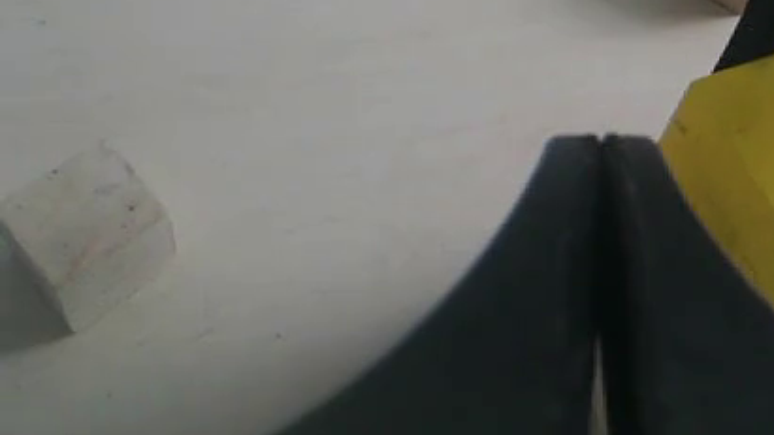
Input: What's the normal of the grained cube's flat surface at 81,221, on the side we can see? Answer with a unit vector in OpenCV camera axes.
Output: x=0.08, y=-0.43, z=-0.90
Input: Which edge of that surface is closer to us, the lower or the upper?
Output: Lower
